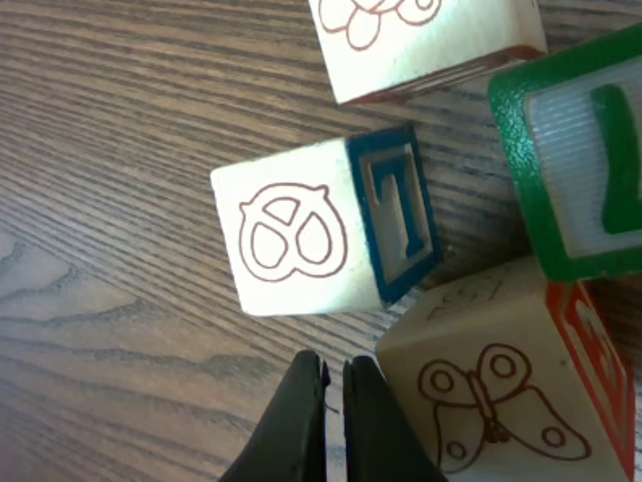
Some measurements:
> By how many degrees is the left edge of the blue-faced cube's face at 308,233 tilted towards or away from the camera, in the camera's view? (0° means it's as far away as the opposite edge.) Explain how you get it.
Normal (right, down, forward): x=-0.52, y=0.24, z=-0.82
Result: Away from the camera by 34°.
